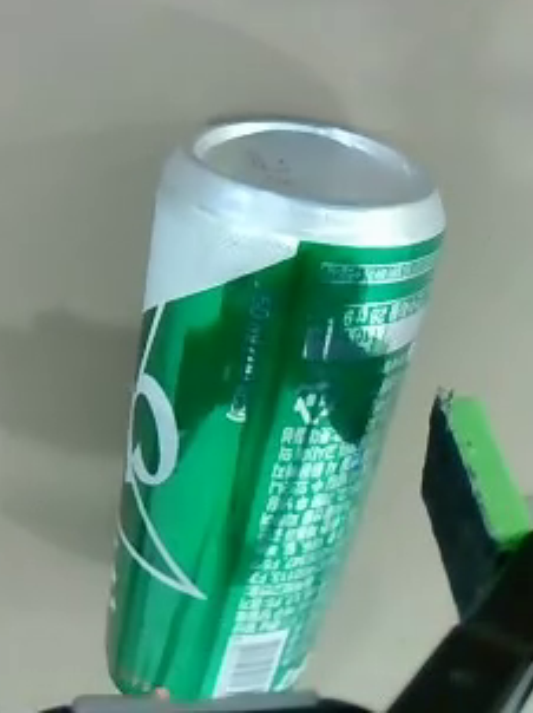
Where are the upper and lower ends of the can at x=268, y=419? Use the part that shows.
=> x=330, y=125 and x=195, y=710
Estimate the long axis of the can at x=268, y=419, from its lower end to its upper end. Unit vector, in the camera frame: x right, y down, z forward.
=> x=0.19, y=-0.89, z=-0.43
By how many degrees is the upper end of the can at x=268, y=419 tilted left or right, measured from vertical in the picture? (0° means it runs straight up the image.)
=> right by 13°
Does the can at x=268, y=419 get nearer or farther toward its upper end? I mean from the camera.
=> nearer
